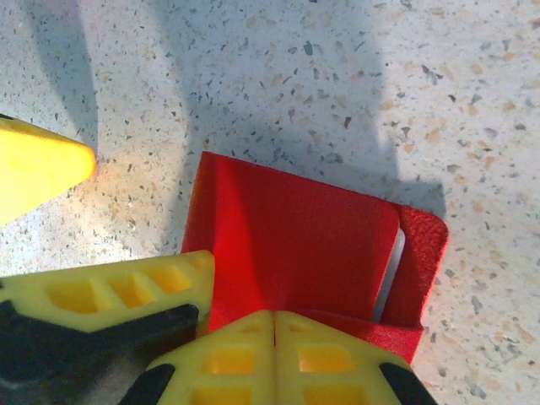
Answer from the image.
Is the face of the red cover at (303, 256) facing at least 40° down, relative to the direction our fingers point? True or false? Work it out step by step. Normal (right, down, forward): (-0.41, -0.05, -0.91)
Fingers: (0.01, -0.43, 0.90)
Result: false
